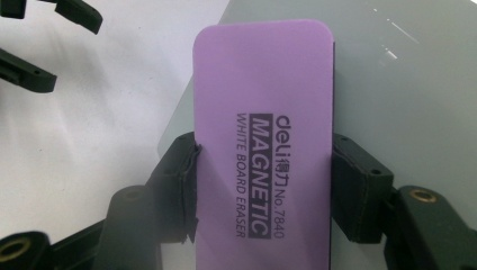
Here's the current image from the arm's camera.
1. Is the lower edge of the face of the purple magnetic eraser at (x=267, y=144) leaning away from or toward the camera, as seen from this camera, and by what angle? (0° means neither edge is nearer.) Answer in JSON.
{"direction": "away", "degrees": 4}
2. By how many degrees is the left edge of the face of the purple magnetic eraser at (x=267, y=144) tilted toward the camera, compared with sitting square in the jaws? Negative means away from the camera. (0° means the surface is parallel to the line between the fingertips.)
-10
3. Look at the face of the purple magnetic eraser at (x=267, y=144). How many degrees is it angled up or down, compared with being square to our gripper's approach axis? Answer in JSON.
{"direction": "up", "degrees": 16}
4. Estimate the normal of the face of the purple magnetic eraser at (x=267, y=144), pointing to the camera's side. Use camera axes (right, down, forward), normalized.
(-0.16, 0.03, -0.99)
